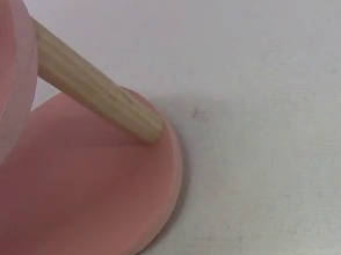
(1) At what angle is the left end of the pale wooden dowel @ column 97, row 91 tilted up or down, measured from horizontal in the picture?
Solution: 36 deg up
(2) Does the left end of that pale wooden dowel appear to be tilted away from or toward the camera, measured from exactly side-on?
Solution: toward
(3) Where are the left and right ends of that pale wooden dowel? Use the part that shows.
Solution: column 22, row 37 and column 160, row 136
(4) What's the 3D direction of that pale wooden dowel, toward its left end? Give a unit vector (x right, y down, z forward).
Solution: [-0.51, -0.40, -0.77]
